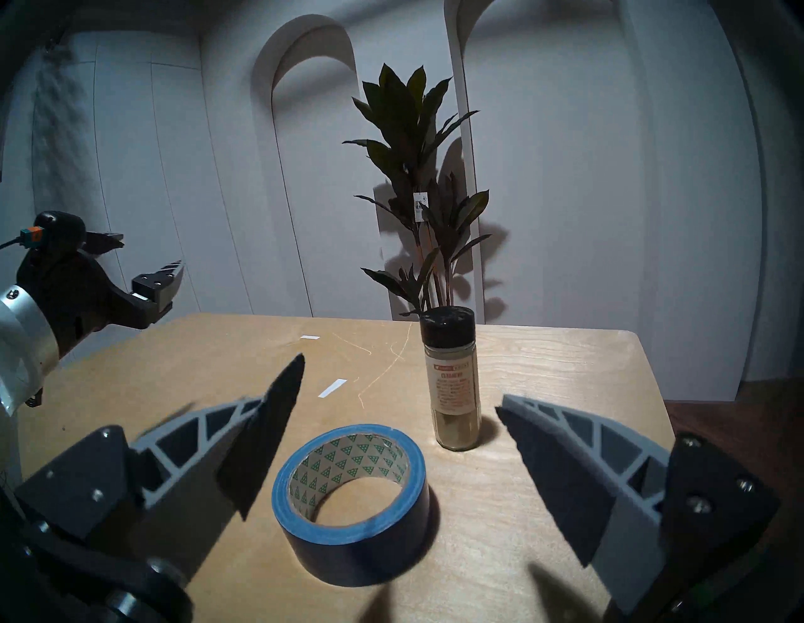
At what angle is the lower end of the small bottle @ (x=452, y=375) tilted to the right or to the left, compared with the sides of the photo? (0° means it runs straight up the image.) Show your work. Ends: lower (x=457, y=450); upper (x=446, y=306)
Result: to the right by 5°
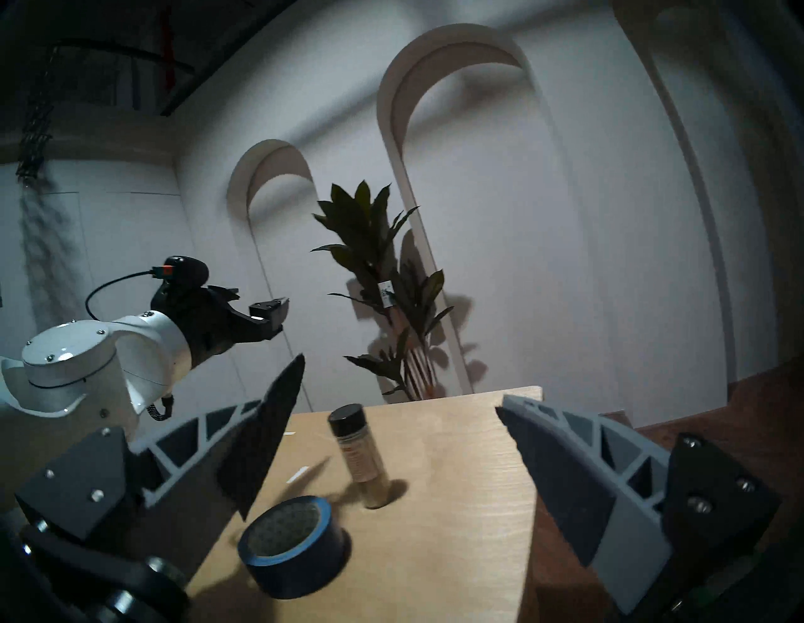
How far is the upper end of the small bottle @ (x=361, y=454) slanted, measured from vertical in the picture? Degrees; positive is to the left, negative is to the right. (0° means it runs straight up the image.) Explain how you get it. Ends: upper (x=343, y=406); lower (x=381, y=506)
Result: 21
